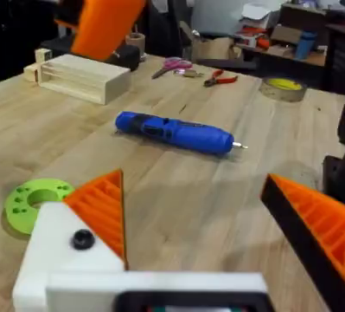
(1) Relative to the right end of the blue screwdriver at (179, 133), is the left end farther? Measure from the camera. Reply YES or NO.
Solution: YES
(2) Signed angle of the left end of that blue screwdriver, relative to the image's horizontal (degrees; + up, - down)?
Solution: 12
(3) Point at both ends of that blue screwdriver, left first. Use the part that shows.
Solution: (116, 119) and (247, 148)
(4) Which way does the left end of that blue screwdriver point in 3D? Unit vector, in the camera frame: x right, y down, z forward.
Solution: (-0.96, -0.24, 0.17)
